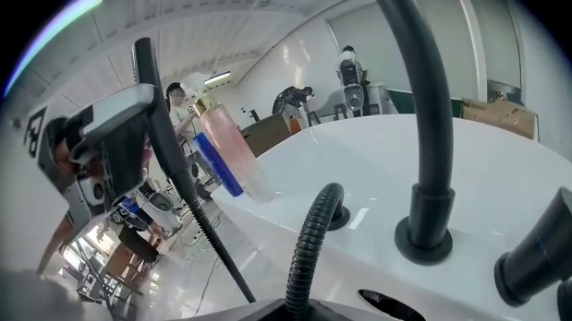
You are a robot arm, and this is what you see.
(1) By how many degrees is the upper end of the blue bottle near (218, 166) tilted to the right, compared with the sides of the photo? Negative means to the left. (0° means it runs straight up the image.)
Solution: -35
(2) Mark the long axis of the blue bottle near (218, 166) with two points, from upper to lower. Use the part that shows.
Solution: (196, 134) and (239, 195)
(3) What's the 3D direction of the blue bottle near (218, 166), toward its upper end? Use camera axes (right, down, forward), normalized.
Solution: x=-0.41, y=-0.88, z=-0.23
